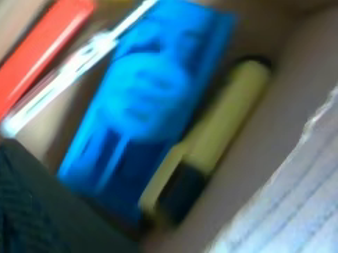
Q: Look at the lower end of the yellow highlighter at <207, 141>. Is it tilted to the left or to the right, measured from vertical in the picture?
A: to the left
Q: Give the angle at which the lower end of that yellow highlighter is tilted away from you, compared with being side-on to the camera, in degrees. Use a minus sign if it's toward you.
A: -21
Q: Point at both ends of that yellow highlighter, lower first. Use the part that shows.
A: <152, 219> and <264, 59>
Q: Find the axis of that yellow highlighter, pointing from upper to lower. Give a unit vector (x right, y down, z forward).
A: (-0.53, 0.78, -0.33)
